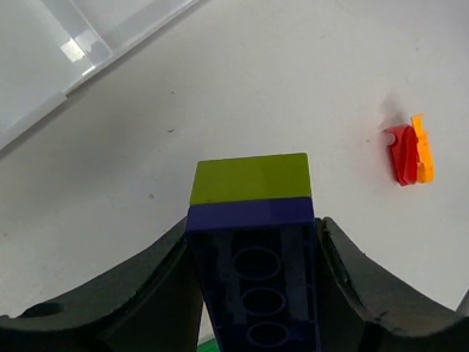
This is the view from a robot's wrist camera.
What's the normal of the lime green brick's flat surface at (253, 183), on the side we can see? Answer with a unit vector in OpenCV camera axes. x=-0.12, y=-0.79, z=-0.60
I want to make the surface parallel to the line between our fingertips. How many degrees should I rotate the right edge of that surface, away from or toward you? turn it away from me by 4 deg
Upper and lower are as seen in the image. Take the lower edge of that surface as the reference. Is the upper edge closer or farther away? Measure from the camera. farther away
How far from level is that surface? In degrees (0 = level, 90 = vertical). 62 deg
